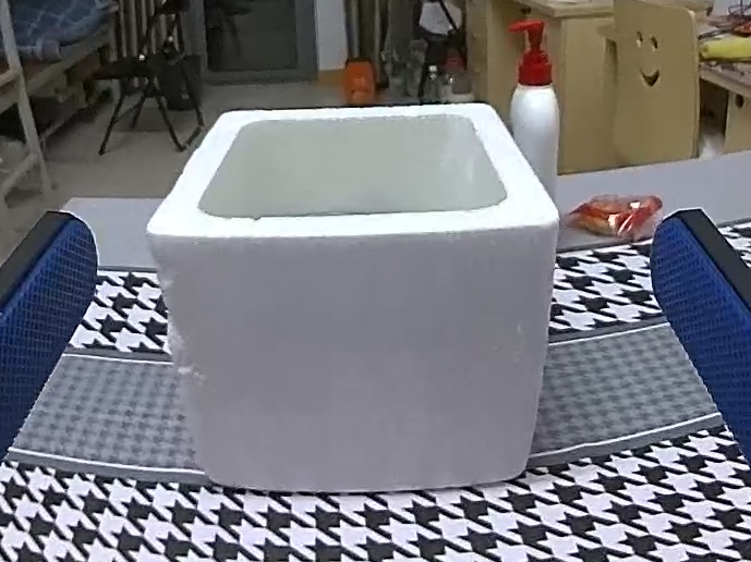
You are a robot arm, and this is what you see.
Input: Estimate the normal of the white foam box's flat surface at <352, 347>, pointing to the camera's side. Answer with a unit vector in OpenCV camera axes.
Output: x=0.00, y=0.52, z=-0.86
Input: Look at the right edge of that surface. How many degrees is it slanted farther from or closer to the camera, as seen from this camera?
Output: Closer to the camera by 2 degrees.
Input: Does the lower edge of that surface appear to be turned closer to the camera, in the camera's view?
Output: No.
